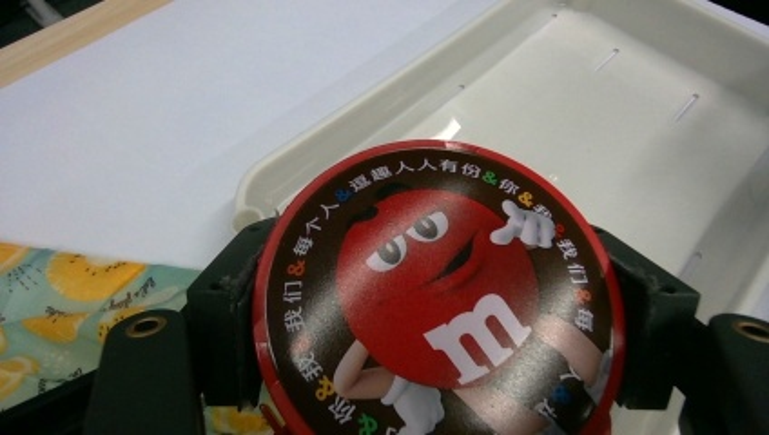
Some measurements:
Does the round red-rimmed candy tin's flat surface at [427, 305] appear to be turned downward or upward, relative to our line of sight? upward
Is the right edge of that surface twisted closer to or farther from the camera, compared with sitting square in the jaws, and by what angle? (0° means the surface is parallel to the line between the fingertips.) 2 degrees farther from the camera
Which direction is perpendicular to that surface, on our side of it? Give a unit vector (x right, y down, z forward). x=0.04, y=-0.37, z=-0.93
